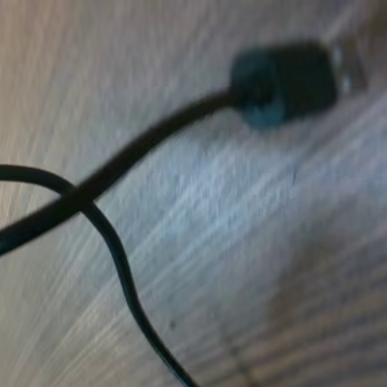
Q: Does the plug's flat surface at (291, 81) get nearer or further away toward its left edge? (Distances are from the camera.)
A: Further away.
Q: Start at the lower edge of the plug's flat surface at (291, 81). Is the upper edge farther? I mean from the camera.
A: No.
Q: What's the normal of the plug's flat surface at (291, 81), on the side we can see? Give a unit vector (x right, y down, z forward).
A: (-0.69, 0.25, -0.68)
